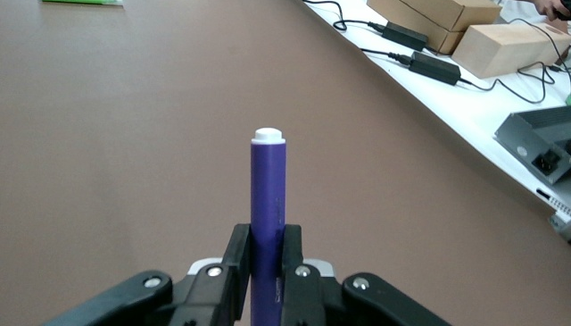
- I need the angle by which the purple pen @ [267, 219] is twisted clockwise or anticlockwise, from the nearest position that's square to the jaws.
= 2 degrees clockwise
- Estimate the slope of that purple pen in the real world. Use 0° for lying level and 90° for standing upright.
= 49 degrees
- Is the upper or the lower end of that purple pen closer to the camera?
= The upper end
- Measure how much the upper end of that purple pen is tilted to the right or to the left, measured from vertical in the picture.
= 1 degree to the right
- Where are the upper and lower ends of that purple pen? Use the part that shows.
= [268, 128] and [265, 325]
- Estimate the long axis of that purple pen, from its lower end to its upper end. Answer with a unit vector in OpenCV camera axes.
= [0.02, -0.99, -0.13]
